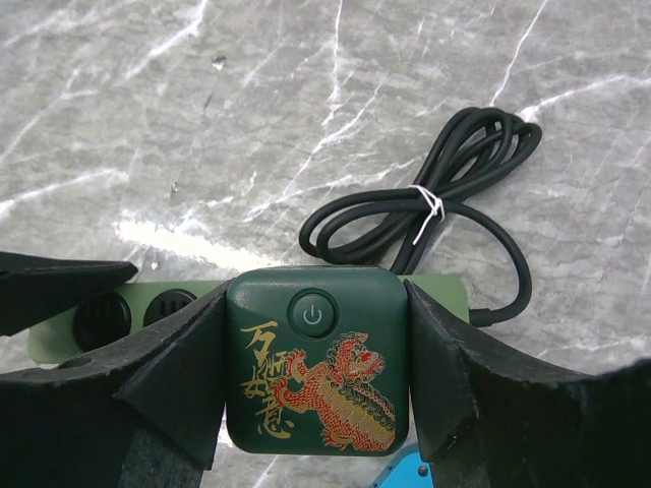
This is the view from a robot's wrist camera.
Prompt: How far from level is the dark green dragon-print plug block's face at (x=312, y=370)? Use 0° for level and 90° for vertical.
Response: 7 degrees

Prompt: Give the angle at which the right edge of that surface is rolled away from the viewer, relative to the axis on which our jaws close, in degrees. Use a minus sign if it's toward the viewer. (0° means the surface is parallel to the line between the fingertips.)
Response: -2

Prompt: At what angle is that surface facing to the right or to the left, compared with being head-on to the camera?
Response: 6 degrees left

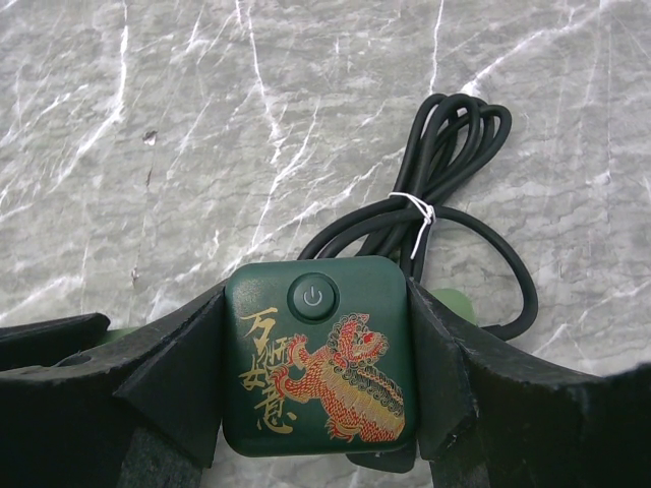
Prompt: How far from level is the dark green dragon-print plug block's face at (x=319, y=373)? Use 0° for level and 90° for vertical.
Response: 6 degrees

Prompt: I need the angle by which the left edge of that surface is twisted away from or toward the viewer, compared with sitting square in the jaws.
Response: 0 degrees

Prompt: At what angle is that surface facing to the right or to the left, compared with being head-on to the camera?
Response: 3 degrees left

